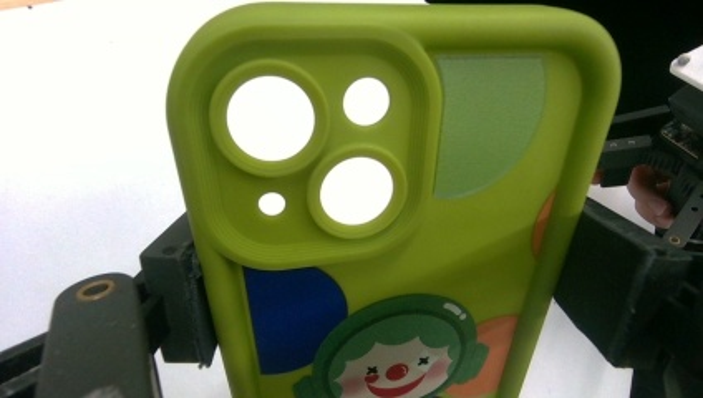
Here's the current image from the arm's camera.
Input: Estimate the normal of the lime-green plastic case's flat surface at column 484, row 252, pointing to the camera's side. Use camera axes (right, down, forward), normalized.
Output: x=0.19, y=0.42, z=-0.89
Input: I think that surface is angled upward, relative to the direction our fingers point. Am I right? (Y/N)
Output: N
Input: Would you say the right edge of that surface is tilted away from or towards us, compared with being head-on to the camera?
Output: away
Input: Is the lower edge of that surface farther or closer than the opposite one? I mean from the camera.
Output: farther
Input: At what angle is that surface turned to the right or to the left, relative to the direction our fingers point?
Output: 11 degrees right
